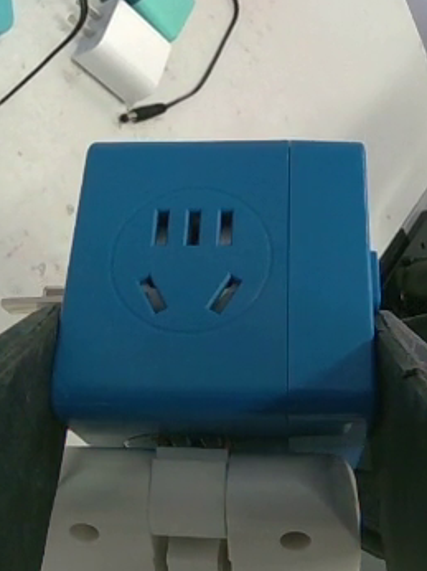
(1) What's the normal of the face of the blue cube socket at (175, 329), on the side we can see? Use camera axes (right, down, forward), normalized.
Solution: x=-0.09, y=-0.43, z=-0.90
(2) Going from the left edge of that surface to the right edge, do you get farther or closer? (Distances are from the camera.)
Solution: closer
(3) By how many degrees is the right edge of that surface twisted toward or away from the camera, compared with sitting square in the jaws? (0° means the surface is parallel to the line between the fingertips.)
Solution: toward by 3 degrees
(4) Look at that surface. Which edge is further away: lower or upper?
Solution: upper
